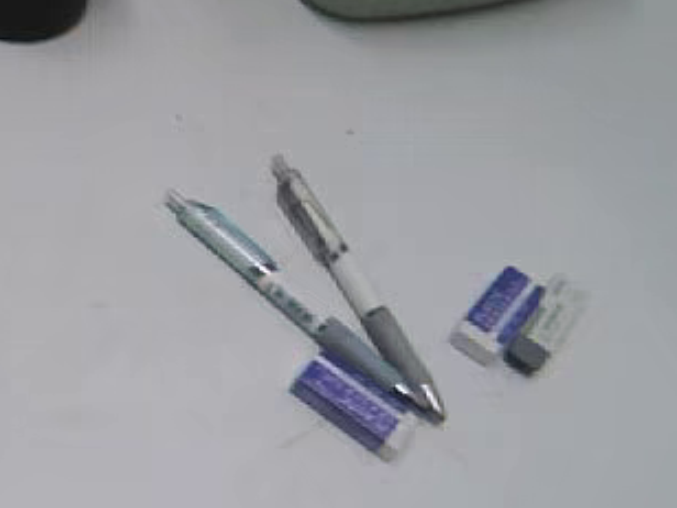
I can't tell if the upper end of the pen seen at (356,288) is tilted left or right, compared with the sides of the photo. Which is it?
left
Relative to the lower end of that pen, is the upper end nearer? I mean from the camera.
no
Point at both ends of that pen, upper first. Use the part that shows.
(272,159) and (444,419)
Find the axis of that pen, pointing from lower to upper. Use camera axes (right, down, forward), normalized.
(-0.50, -0.76, 0.43)
